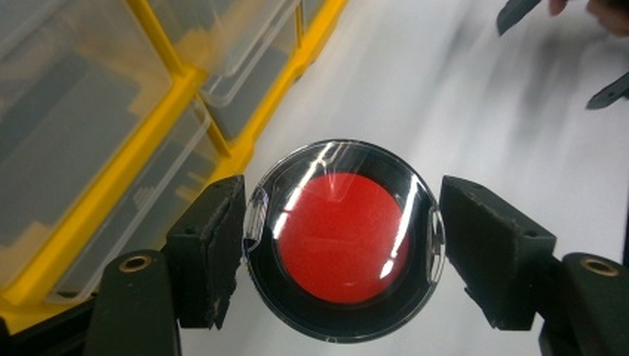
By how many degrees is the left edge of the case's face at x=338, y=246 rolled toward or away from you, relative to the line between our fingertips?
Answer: 1 degree toward me
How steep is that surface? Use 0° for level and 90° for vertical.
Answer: 5 degrees
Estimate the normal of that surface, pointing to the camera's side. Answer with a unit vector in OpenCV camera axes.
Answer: (0.02, -0.29, -0.96)
